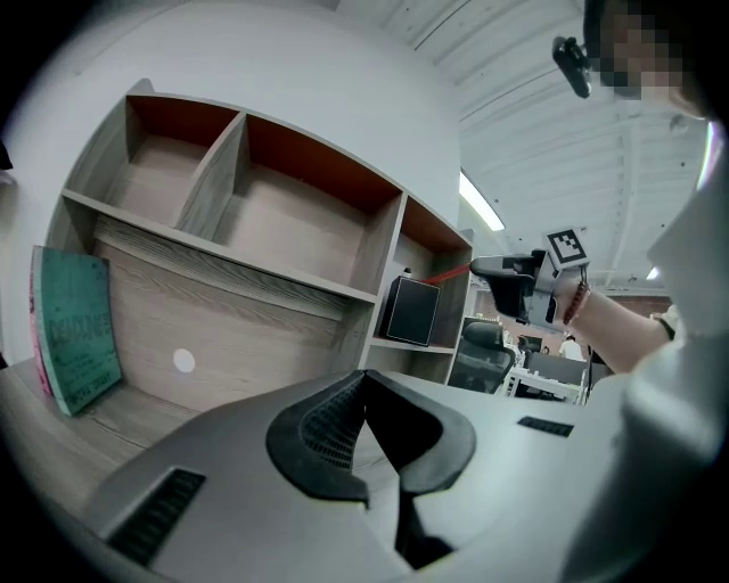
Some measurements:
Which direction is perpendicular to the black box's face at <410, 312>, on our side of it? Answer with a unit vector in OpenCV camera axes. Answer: [0.03, -0.10, -0.99]
